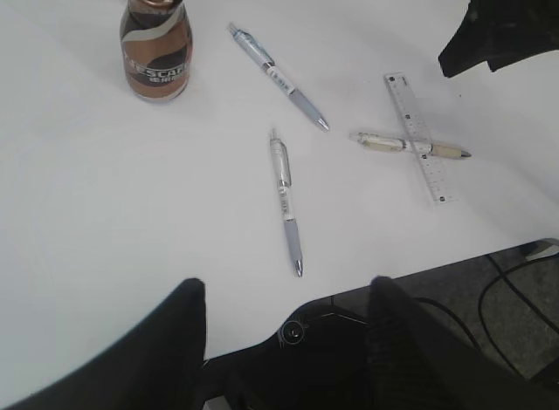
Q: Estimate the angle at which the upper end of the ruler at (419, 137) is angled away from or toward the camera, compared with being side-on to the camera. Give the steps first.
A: Ends: upper (393, 71); lower (446, 203)
Axis, lower to upper (right, down, forward): x=-0.33, y=-0.94, z=0.09
Result: 7° away
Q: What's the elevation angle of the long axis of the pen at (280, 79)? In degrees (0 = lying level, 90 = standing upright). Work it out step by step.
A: Ends: upper (230, 23); lower (327, 131)
Axis, lower to upper (right, down, forward): x=-0.67, y=-0.74, z=-0.06
Up: x=0.28, y=-0.19, z=-0.94
Result: 1°
